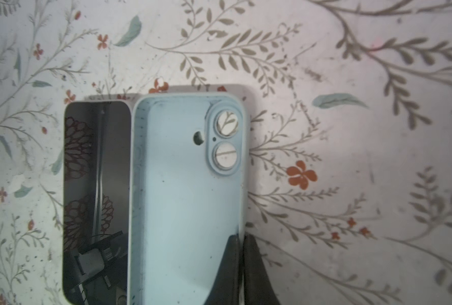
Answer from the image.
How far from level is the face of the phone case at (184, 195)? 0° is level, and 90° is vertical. 2 deg.
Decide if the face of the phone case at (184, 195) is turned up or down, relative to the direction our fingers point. Up.
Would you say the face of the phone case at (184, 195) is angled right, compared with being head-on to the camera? Nope.
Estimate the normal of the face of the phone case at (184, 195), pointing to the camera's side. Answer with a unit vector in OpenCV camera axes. (-0.35, 0.01, -0.94)
